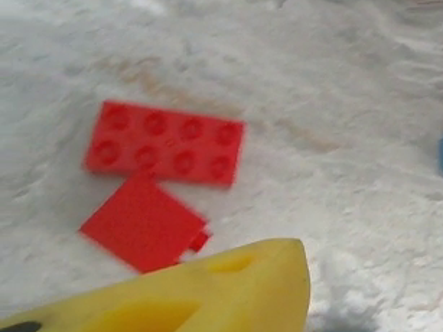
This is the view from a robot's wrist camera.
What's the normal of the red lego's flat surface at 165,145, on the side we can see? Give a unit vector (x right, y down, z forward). (0.06, -0.15, -0.99)
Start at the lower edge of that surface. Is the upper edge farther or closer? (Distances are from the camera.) Farther
